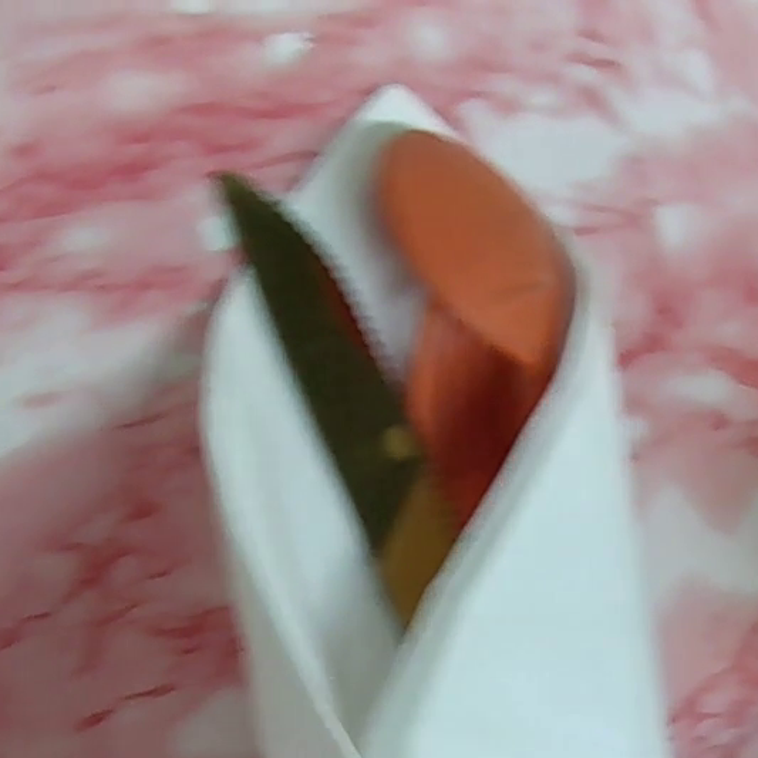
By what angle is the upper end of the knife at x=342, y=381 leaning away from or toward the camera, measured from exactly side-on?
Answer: 0°
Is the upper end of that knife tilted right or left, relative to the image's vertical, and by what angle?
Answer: 26° left
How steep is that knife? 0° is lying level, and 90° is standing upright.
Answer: 3°
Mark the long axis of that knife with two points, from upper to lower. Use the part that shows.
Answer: x=241, y=165 and x=450, y=604
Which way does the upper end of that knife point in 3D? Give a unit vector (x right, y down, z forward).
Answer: [-0.43, -0.90, -0.01]
